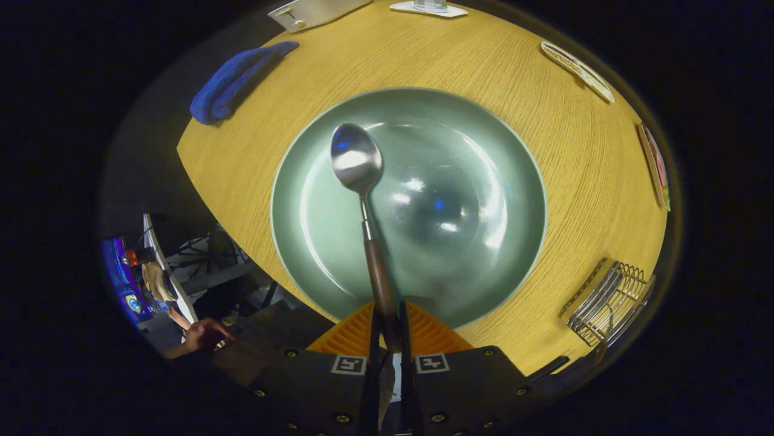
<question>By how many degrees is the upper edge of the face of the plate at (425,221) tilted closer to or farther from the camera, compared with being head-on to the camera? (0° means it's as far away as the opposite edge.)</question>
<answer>Closer by 1°.</answer>
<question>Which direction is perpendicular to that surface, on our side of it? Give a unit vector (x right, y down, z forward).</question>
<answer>[-0.25, 0.01, -0.97]</answer>
